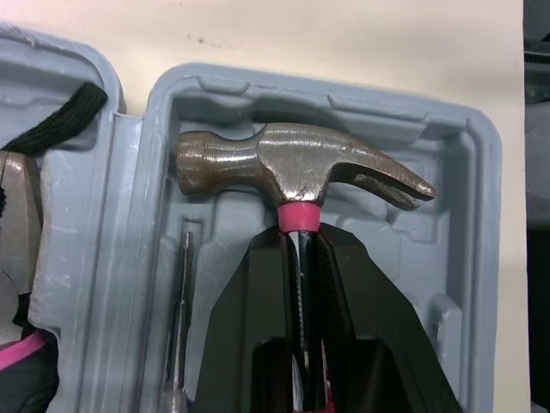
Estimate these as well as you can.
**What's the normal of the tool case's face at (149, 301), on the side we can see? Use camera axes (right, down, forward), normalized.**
x=0.06, y=-0.07, z=-1.00

